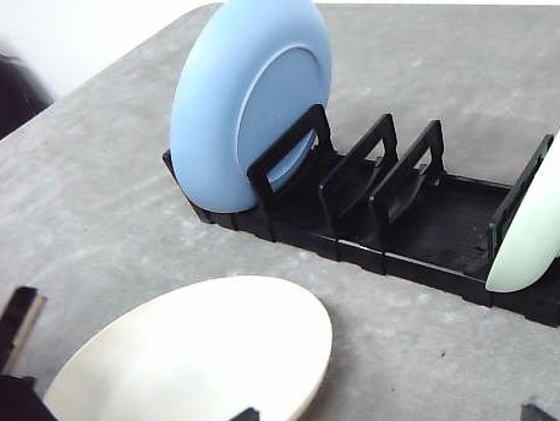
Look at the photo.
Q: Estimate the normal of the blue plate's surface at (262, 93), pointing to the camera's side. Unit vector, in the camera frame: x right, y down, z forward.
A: x=0.78, y=0.42, z=-0.45
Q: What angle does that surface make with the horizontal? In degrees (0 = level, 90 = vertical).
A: 71 deg
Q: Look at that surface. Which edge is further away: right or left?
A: Right
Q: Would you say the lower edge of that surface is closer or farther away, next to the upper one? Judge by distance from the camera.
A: Farther away
